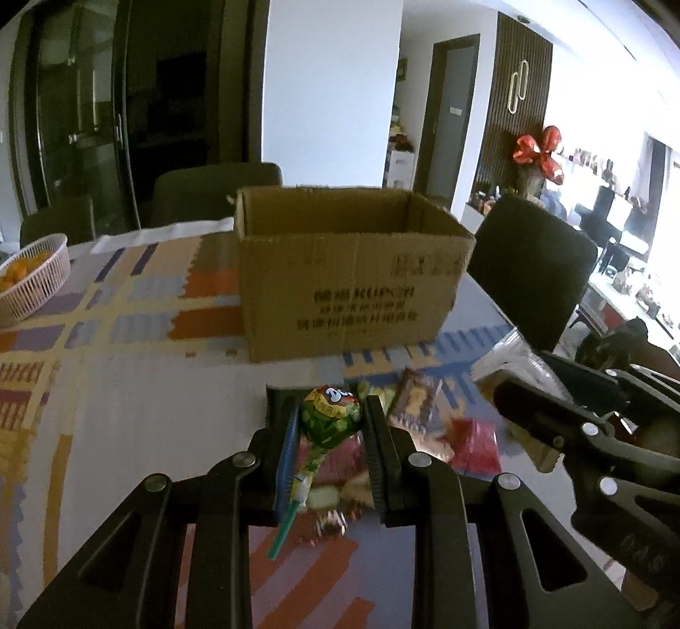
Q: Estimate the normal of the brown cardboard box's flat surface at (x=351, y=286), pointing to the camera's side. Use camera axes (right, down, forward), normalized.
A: [0.24, 0.66, -0.71]
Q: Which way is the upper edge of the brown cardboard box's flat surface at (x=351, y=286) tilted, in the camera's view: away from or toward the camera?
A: Toward the camera.
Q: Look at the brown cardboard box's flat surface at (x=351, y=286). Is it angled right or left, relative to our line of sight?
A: Right.
